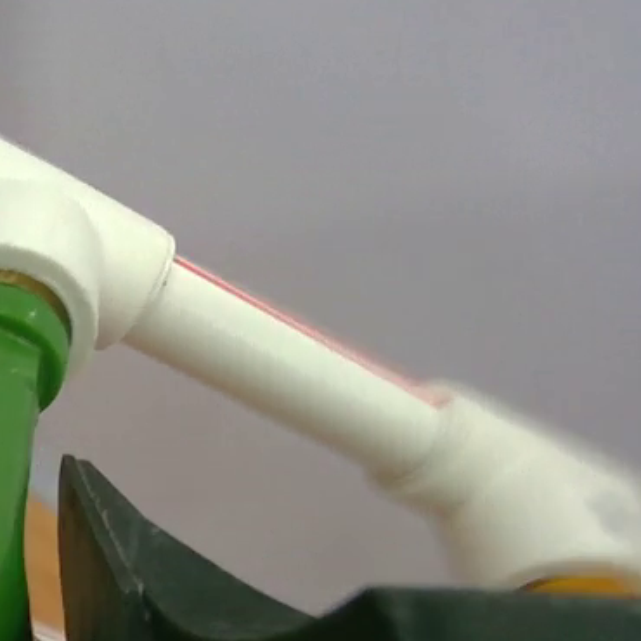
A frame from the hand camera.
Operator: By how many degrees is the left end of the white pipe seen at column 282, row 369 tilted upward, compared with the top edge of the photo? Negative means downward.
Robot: 30
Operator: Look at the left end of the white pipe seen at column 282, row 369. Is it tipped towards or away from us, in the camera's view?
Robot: Towards
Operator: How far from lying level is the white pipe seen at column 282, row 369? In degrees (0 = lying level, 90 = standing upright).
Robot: 1°
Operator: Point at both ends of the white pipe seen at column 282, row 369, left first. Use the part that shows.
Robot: column 153, row 295 and column 428, row 452
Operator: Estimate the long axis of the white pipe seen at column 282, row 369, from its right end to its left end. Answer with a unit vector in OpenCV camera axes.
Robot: [-0.72, -0.48, -0.50]
